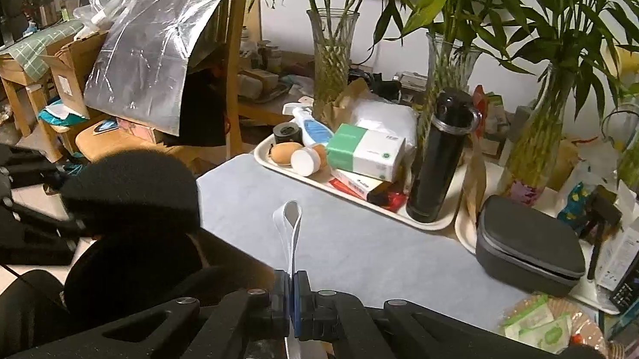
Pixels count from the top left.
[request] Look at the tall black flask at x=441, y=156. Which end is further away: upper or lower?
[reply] The lower end.
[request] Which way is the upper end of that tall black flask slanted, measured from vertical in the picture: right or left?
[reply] Right.
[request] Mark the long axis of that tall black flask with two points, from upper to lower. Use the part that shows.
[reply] x=460, y=90 and x=418, y=220
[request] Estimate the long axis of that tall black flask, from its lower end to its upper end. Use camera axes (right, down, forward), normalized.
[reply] [0.04, -0.75, -0.66]
